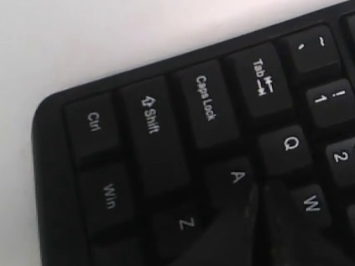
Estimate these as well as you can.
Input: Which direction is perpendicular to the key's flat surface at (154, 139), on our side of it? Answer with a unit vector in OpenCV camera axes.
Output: [-0.26, -0.21, -0.94]
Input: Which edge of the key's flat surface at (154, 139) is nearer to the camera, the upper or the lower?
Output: the lower edge
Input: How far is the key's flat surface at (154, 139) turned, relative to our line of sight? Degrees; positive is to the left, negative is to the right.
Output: 18
